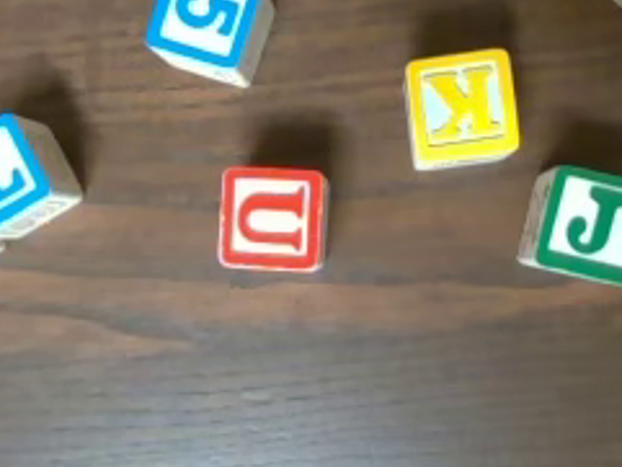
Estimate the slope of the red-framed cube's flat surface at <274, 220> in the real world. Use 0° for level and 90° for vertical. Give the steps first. Normal (right, down, forward): x=-0.11, y=-0.01, z=-0.99
Up: x=-0.09, y=-0.01, z=-1.00
Result: 1°
